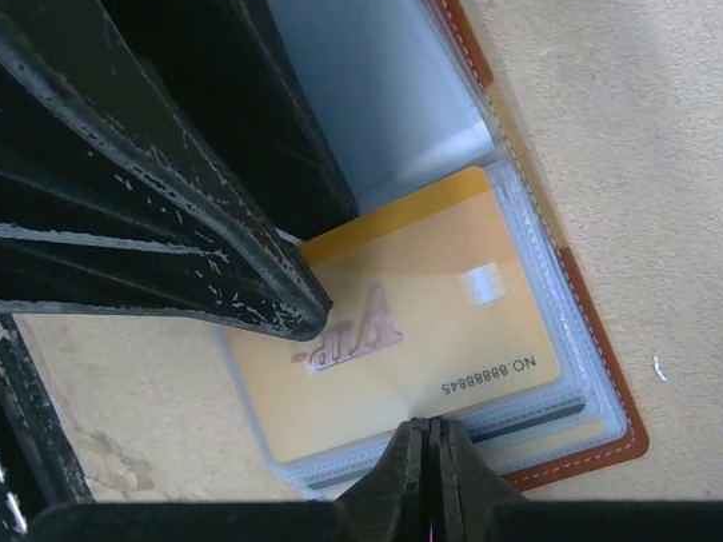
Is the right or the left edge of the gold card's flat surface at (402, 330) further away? Left.
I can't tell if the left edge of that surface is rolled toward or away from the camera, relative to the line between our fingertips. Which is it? Away.
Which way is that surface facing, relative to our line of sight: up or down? Down.
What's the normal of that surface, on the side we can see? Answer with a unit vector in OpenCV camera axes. [-0.34, 0.12, -0.93]
